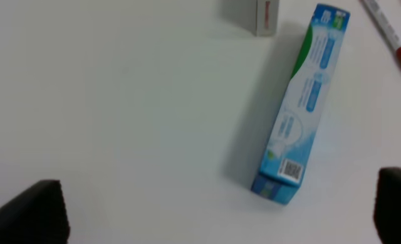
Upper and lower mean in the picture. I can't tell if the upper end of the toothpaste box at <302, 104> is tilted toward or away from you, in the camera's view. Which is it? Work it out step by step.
Ends: upper <336, 7>; lower <270, 199>
Axis, lower to upper (right, down, forward): [0.40, -0.80, 0.46]
Result: Away from me
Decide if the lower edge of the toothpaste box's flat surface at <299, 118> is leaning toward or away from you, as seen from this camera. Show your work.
Normal (right, down, forward): [0.07, -0.47, -0.88]
Result: Toward me
